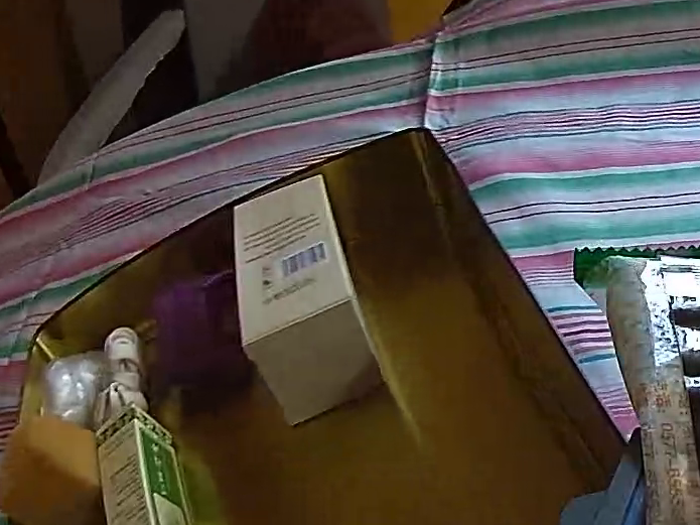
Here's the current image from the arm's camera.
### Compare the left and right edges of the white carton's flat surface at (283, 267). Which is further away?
left

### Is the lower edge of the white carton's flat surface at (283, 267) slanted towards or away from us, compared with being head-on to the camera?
towards

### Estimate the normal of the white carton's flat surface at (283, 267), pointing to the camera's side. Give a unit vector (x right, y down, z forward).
(-0.29, -0.74, -0.61)

